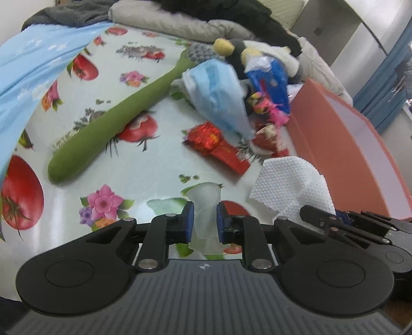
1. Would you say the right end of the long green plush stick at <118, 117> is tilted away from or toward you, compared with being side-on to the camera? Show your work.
Ends: right <195, 64>; left <50, 181>
Axis, left to right (right, down, forward): x=0.36, y=-0.67, z=0.66
Result: Away from me
